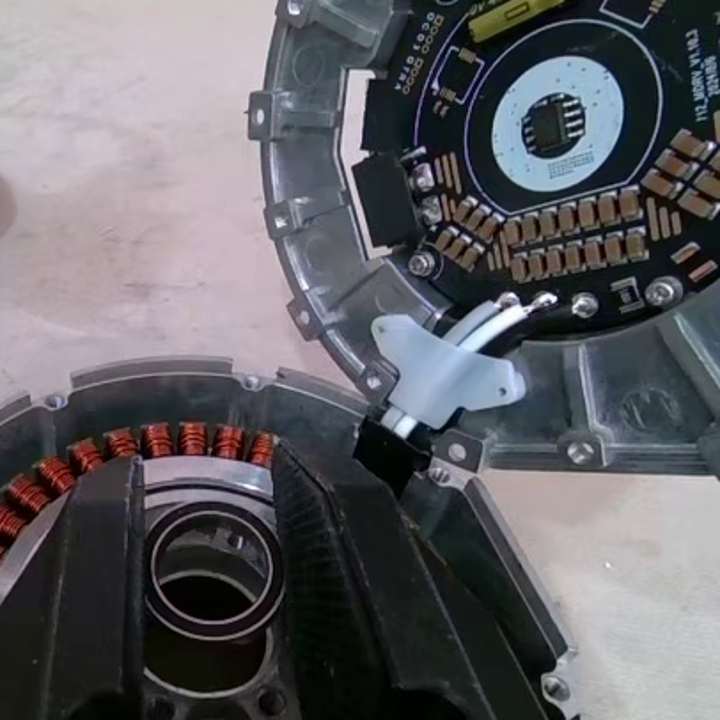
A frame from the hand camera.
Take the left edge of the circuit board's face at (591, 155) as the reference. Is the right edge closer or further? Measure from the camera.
closer
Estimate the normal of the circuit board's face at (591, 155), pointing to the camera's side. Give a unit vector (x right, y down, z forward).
x=-0.51, y=0.21, z=-0.83
